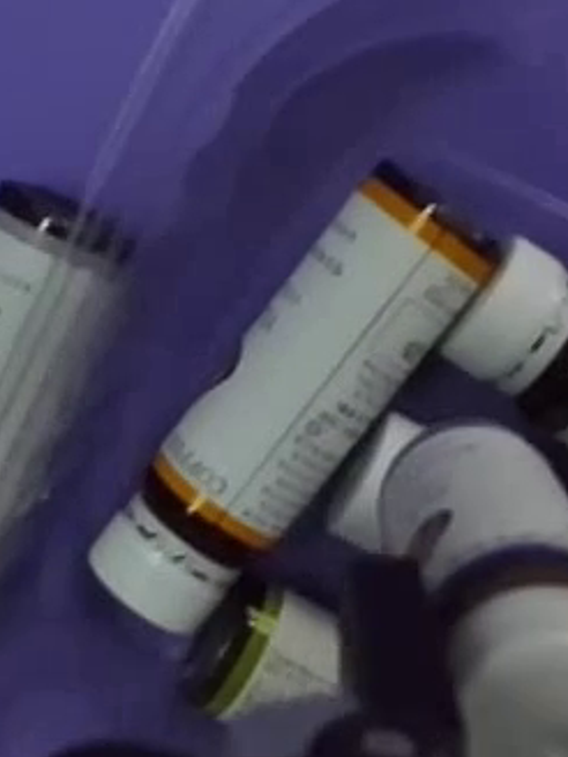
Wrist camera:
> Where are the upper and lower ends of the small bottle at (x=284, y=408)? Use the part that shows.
(x=442, y=204) and (x=128, y=609)
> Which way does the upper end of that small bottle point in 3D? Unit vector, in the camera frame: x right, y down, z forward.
x=0.60, y=-0.78, z=-0.16
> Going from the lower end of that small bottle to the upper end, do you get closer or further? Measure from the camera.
closer
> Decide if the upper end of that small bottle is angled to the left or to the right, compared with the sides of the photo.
to the right
